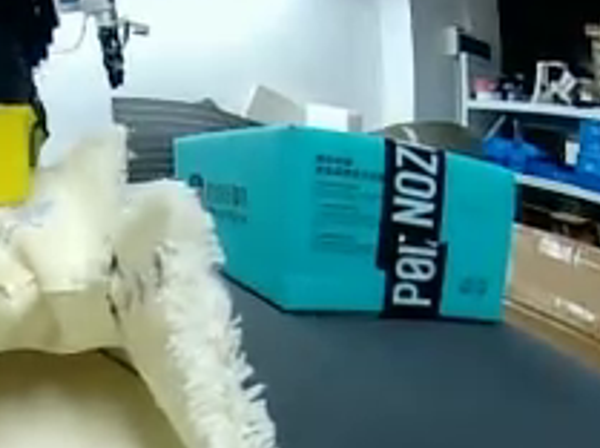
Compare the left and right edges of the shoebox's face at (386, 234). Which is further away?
Right.

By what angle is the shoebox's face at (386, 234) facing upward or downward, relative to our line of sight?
Down by 10 degrees.

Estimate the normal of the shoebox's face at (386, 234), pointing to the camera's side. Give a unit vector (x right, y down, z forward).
[0.42, 0.12, -0.90]

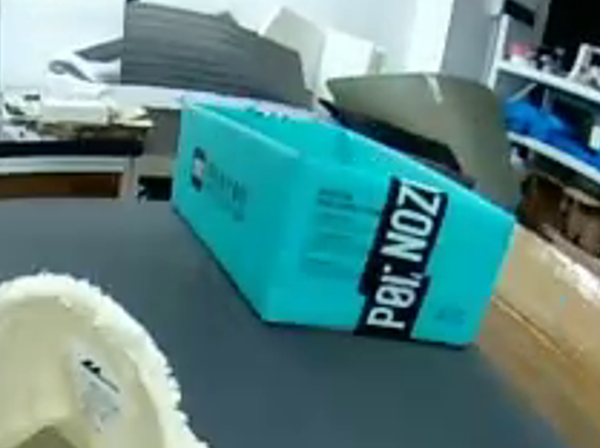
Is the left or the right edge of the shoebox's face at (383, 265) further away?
Right.

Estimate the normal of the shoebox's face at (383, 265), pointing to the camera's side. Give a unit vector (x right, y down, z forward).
[0.38, 0.32, -0.87]

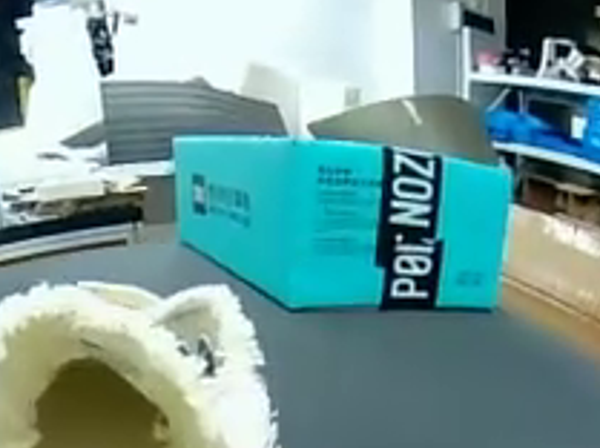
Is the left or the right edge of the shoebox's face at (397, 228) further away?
Right.

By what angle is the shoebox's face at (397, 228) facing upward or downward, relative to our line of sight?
Down by 13 degrees.

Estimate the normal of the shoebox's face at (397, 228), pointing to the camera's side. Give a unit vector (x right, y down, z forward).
[0.43, 0.16, -0.89]

